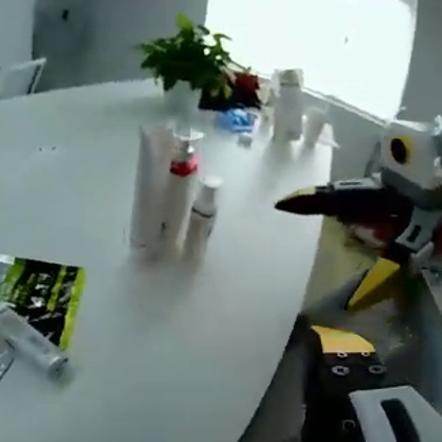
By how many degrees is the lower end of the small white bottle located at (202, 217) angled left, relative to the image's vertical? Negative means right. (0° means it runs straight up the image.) 15
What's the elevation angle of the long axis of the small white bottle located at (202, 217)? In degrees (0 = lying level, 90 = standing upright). 86 degrees.
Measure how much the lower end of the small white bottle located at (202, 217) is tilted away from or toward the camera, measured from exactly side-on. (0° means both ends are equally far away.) Away by 30 degrees.
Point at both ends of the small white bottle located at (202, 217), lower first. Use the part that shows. (191, 257) and (213, 176)
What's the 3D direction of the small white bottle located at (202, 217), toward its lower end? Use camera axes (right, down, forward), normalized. [-0.25, 0.83, 0.49]
